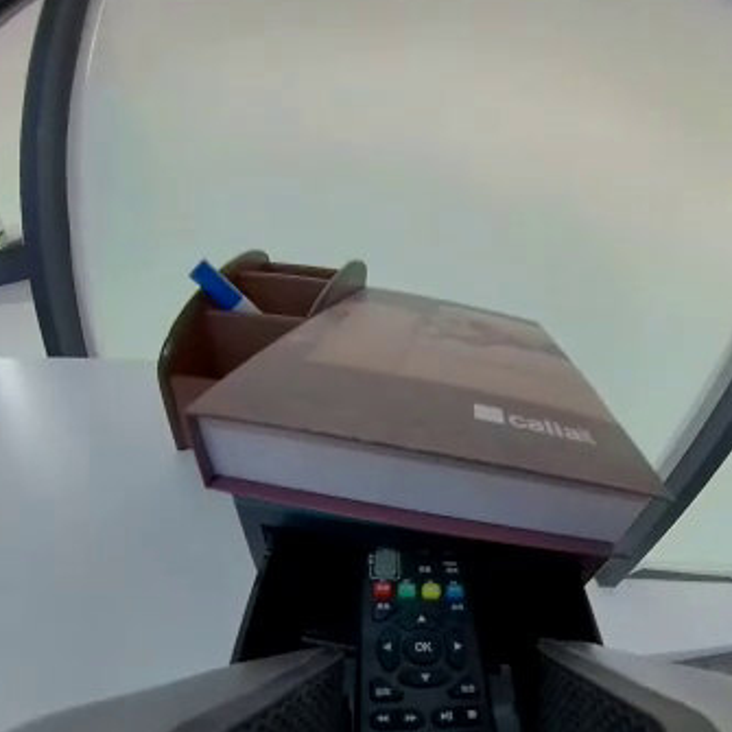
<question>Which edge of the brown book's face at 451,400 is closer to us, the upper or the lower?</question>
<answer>lower</answer>
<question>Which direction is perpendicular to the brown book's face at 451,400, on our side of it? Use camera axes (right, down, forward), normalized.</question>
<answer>x=0.08, y=-0.92, z=-0.38</answer>
